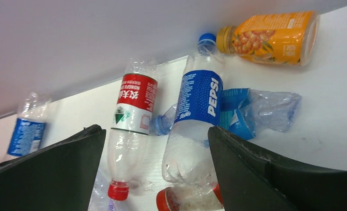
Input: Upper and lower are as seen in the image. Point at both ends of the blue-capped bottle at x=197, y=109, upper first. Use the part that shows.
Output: x=210, y=33 and x=183, y=185
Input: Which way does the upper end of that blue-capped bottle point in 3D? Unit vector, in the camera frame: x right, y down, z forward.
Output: (0.21, -0.81, 0.54)
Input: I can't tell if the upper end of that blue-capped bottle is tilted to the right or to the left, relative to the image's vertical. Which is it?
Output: right
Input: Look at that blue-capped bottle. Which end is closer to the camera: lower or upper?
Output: lower
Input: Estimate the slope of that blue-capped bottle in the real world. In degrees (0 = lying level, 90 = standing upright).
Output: 21°
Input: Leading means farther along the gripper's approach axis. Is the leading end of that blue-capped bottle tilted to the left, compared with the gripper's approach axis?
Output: no
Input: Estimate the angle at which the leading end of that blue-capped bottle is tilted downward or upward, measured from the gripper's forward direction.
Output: up by 7°
